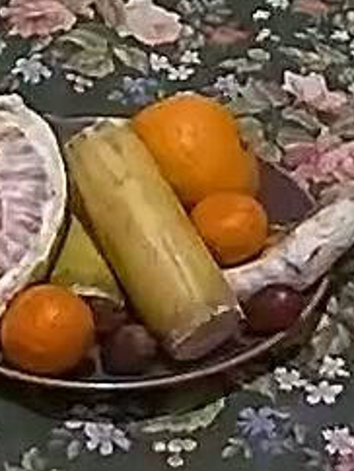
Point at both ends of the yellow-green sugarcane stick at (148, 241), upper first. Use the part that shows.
(87, 127) and (211, 352)
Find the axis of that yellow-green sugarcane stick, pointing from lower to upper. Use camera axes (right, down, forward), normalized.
x=-0.44, y=-0.81, z=0.38
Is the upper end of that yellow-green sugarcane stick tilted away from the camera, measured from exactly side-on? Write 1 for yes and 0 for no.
1
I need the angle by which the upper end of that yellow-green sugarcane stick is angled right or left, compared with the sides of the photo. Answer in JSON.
{"direction": "left", "degrees": 29}
